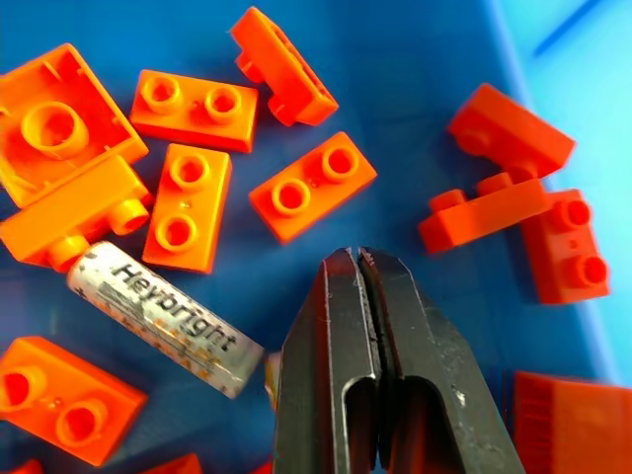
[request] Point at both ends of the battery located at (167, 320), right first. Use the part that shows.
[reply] (249, 378) and (80, 257)
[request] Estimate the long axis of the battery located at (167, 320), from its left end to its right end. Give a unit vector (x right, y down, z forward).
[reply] (0.81, 0.59, 0.05)
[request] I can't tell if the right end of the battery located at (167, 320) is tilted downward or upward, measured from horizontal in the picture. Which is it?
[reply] downward
